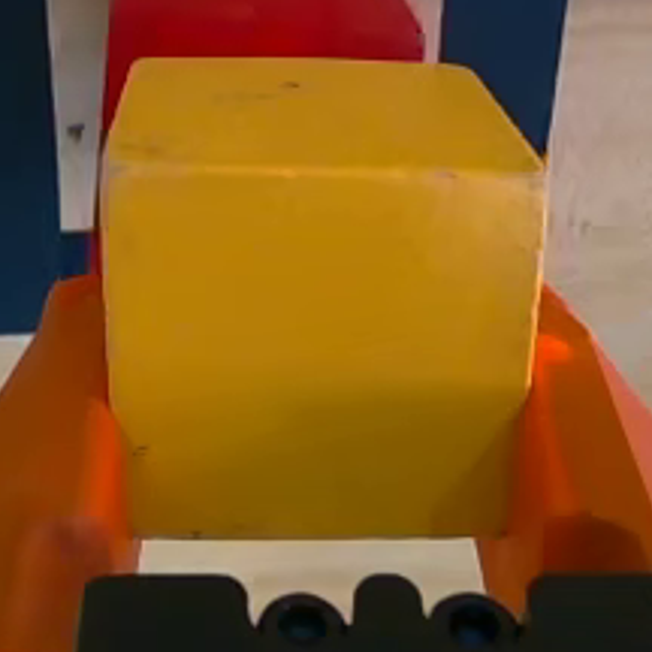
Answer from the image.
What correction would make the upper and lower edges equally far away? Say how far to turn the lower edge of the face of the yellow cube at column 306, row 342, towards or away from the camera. Turn it 26° towards the camera.
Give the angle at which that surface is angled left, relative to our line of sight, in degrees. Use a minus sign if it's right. -3
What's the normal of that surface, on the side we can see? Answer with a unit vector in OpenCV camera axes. x=0.07, y=0.42, z=-0.90
